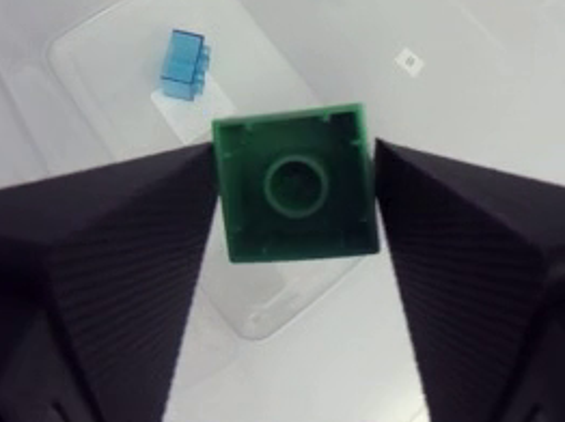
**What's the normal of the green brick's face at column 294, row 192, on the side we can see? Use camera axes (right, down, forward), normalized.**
[-0.06, 0.31, -0.95]

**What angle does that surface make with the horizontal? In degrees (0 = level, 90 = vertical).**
27 degrees

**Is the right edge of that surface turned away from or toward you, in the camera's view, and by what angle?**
2 degrees toward

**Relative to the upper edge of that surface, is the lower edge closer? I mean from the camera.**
No

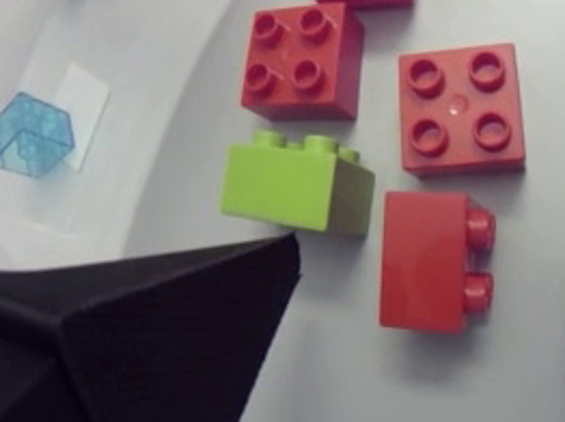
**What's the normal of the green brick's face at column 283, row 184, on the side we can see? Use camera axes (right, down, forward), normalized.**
[-0.45, -0.08, -0.89]

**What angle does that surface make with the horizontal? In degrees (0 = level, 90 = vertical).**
2 degrees

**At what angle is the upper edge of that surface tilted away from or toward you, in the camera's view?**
9 degrees away

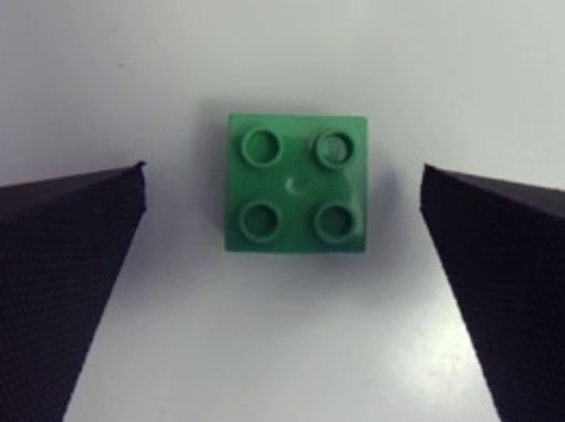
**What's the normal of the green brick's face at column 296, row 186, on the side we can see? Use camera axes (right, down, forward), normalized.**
[-0.01, 0.06, -1.00]

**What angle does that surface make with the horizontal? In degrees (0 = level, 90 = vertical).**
3 degrees

